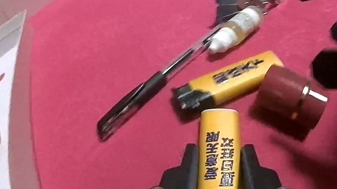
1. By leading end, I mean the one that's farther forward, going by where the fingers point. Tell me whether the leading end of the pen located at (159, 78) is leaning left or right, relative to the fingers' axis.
Right
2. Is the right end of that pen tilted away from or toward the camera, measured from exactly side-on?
Away
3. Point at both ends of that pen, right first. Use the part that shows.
(226, 25) and (97, 135)
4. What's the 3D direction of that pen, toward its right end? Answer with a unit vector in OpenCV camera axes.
x=0.71, y=-0.64, z=0.31
